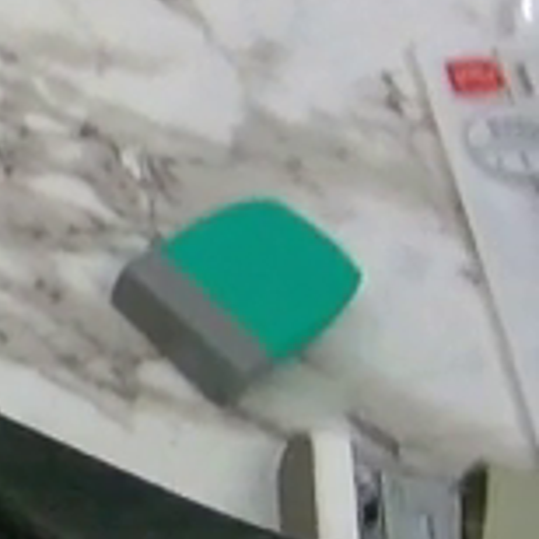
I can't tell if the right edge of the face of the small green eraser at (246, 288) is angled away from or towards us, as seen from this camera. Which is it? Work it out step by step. Normal (right, down, forward): [0.30, -0.50, -0.81]
Result: Away.
